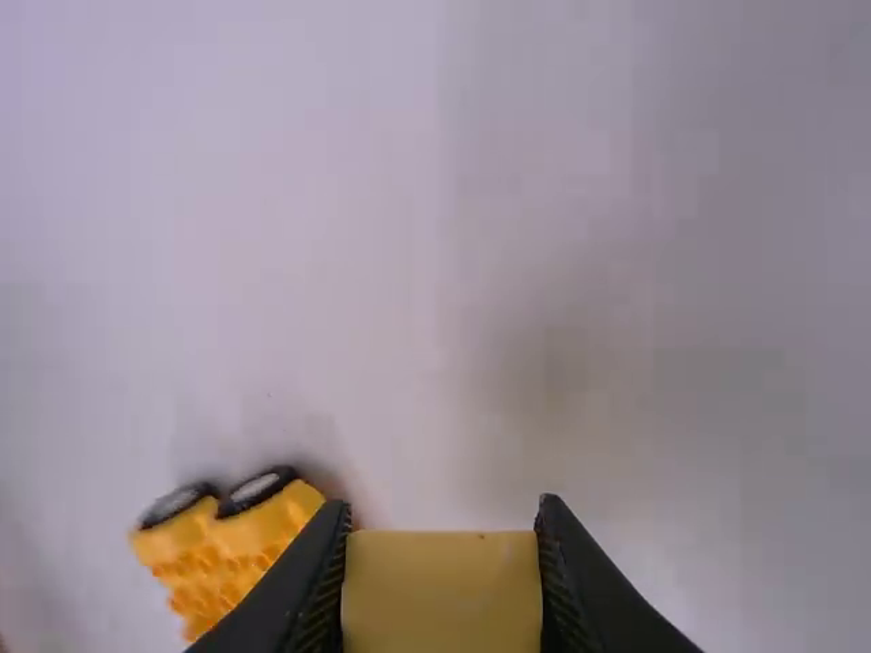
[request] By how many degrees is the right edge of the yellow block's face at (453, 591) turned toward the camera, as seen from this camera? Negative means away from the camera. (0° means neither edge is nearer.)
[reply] -2
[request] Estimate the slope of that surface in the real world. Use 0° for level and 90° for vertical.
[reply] 60 degrees
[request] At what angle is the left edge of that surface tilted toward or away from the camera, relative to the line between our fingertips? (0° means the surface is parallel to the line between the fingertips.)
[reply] toward by 1 degree
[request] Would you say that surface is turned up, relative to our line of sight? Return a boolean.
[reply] true
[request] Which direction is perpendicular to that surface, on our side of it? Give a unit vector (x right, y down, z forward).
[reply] (0.00, -0.60, -0.80)
